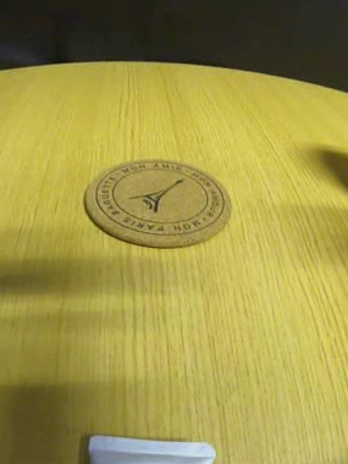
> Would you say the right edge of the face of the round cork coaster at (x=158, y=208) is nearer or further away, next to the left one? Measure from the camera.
further away
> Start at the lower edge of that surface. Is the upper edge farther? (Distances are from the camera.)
yes
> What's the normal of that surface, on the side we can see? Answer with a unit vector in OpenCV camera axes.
(0.15, -0.71, -0.69)
